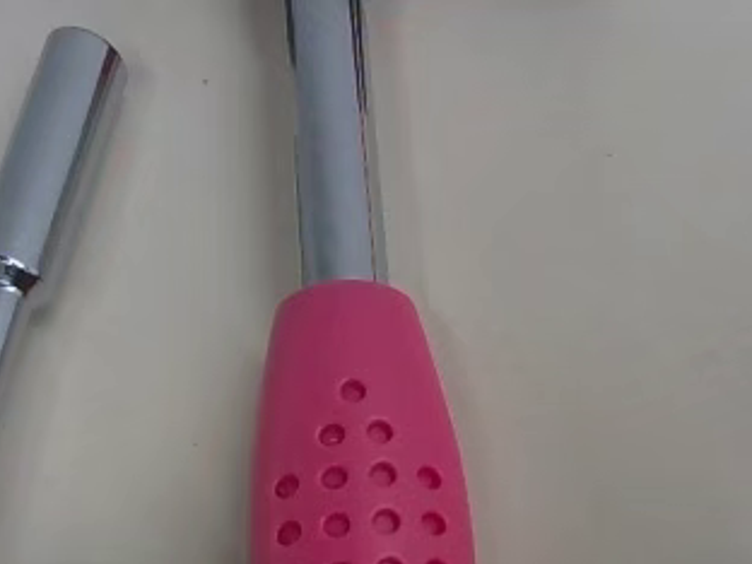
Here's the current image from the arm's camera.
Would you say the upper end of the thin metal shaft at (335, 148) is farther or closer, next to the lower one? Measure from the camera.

Farther.

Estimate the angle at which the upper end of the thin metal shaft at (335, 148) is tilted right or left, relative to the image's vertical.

4 deg left.

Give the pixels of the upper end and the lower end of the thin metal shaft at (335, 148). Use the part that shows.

(326, 0) and (344, 281)

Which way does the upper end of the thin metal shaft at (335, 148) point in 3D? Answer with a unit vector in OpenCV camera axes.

[-0.06, -0.83, 0.55]

